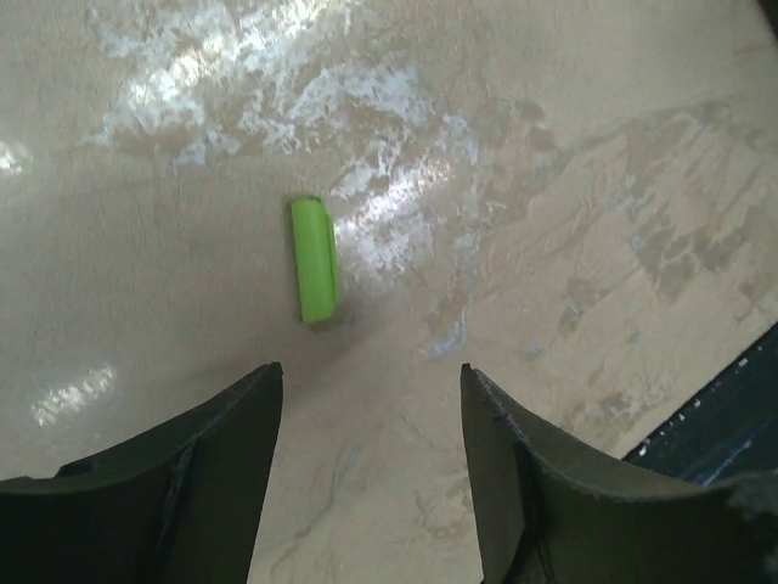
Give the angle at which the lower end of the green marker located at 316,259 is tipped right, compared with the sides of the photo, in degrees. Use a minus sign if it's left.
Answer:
6
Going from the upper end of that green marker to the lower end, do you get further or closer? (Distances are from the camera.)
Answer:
Further.
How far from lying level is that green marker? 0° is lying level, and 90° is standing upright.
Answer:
4 degrees.
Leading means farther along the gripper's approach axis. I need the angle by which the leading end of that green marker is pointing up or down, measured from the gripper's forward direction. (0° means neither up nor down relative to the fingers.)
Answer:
56 degrees up.
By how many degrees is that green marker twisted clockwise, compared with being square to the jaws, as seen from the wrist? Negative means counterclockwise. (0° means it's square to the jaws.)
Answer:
-5
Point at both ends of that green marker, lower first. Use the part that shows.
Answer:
322,322 and 309,196
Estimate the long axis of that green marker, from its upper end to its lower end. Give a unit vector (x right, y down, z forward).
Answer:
[0.07, 0.97, 0.24]
